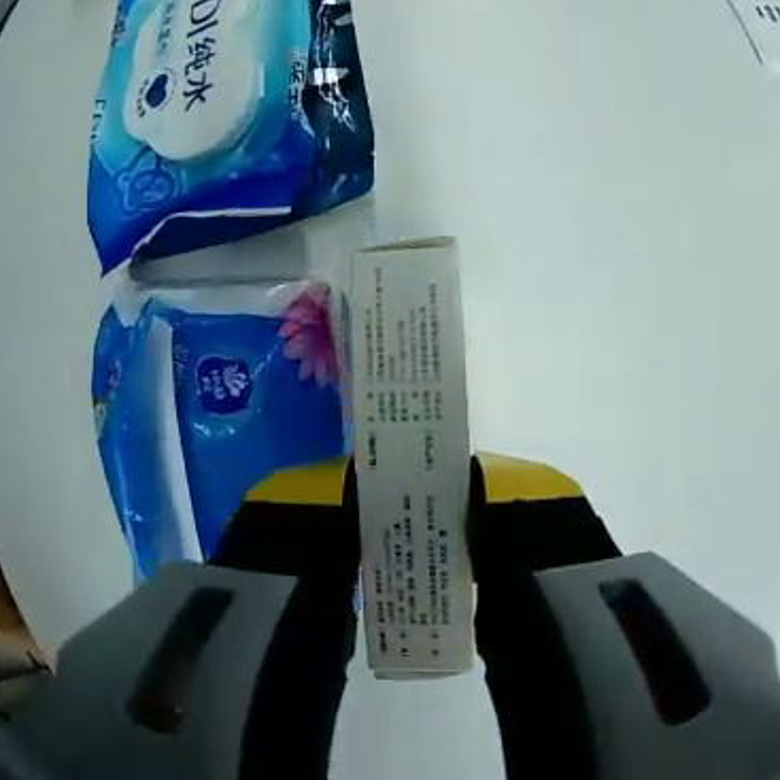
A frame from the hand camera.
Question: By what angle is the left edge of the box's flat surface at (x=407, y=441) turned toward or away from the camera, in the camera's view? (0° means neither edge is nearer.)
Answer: 4° away from the camera

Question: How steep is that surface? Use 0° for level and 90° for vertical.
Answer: 8°

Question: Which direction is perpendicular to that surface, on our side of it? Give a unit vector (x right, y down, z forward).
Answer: [-0.11, -0.01, -0.99]

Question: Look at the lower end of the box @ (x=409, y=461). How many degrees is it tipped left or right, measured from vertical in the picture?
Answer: 3° right

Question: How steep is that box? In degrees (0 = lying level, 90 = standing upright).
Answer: 8°

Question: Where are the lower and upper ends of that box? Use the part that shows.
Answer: (x=420, y=676) and (x=400, y=240)

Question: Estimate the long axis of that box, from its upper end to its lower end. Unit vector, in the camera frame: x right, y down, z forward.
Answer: [0.04, 1.00, -0.01]

